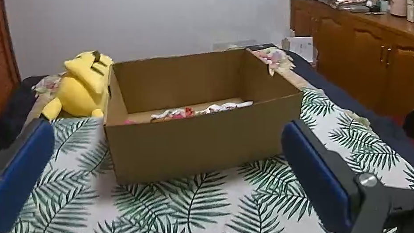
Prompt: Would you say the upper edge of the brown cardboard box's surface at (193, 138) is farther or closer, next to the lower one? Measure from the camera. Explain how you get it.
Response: Normal (right, down, forward): [0.29, 0.56, -0.78]
Result: closer

